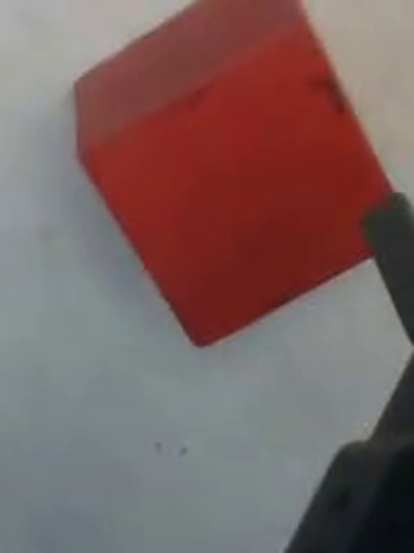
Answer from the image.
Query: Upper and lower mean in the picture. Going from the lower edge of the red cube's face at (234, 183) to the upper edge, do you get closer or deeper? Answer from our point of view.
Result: Closer.
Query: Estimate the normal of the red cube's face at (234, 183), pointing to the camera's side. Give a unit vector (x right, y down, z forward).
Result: [0.05, 0.41, -0.91]
